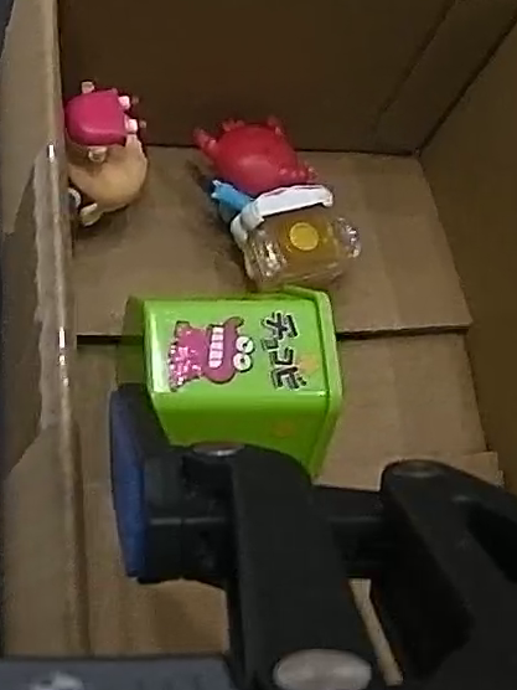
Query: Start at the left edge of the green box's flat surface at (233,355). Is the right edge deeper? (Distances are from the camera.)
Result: yes
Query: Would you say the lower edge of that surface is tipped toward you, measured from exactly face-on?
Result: yes
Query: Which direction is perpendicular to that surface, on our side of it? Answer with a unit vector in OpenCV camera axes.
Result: x=0.27, y=-0.39, z=-0.88
